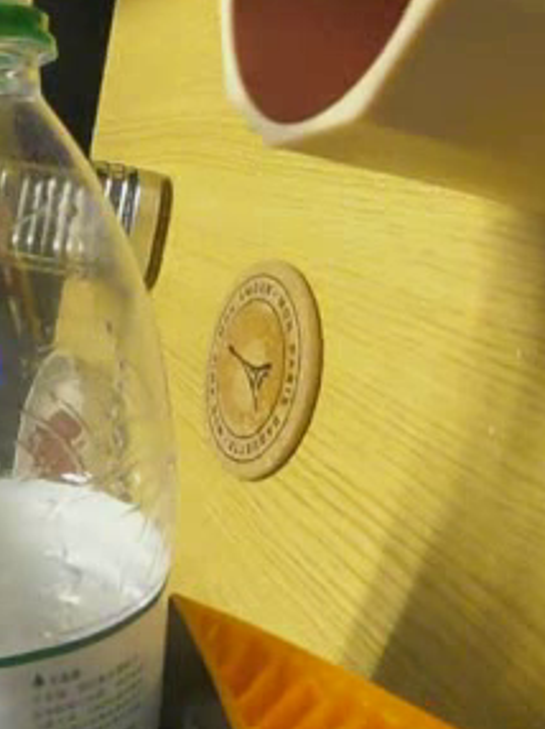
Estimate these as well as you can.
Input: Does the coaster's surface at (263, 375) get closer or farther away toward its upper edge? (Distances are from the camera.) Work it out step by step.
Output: Normal (right, down, forward): [-0.86, -0.11, -0.49]
Result: farther away
